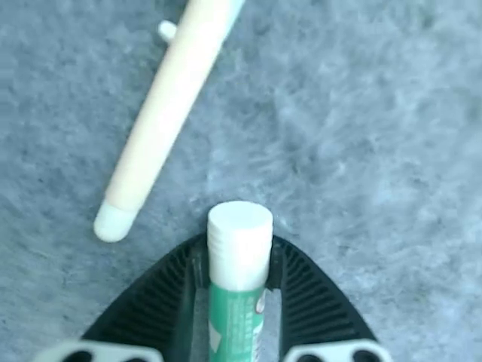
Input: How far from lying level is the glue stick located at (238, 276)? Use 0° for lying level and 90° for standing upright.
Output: 2°
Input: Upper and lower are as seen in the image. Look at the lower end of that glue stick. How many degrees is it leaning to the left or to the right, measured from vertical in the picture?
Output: to the left by 2°
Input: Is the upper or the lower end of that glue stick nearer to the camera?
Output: the upper end
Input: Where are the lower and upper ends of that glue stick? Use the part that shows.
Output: (235, 361) and (240, 201)
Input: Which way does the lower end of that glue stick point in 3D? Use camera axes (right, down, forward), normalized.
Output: (-0.03, 0.94, 0.35)
